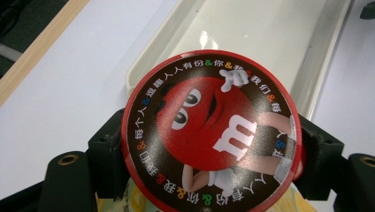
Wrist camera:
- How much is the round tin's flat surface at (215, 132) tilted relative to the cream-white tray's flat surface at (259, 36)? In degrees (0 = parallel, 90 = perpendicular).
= 6°
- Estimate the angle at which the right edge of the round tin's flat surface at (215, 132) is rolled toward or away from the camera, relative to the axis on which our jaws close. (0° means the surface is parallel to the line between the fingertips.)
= 3° toward
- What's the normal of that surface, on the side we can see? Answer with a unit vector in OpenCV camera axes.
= [-0.05, -0.27, -0.96]
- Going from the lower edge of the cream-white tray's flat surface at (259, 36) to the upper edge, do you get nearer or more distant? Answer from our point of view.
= more distant
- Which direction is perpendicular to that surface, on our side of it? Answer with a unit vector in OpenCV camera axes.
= [-0.13, -0.34, -0.93]
